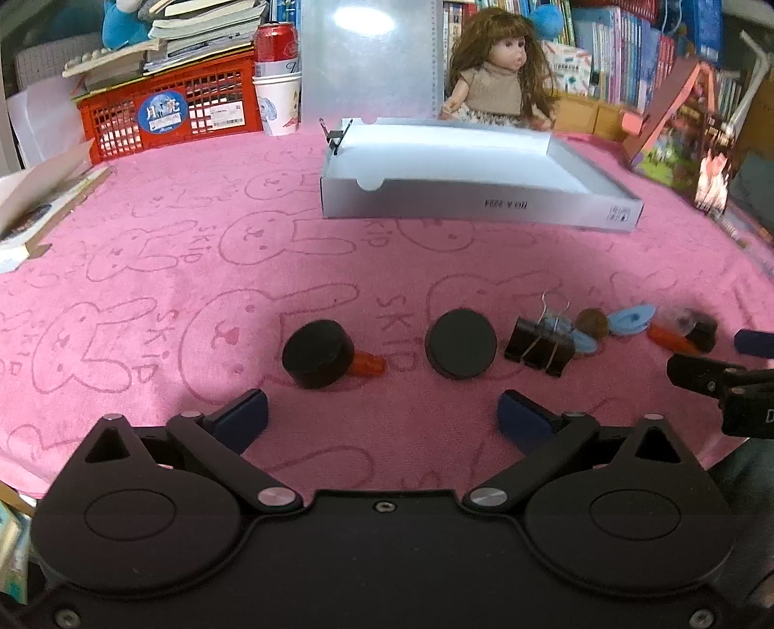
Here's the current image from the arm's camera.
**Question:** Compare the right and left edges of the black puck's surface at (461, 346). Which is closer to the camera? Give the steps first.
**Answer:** Normal (right, down, forward): x=0.07, y=-0.22, z=-0.97
Result: left

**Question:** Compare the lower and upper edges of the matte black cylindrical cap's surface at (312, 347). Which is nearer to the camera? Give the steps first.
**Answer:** Normal (right, down, forward): x=-0.27, y=-0.66, z=-0.70
Result: lower

